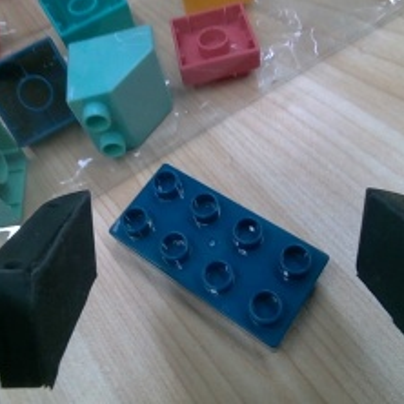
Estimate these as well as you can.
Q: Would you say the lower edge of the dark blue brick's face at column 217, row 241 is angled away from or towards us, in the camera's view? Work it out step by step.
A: Normal (right, down, forward): (-0.13, -0.41, -0.90)
Result: towards
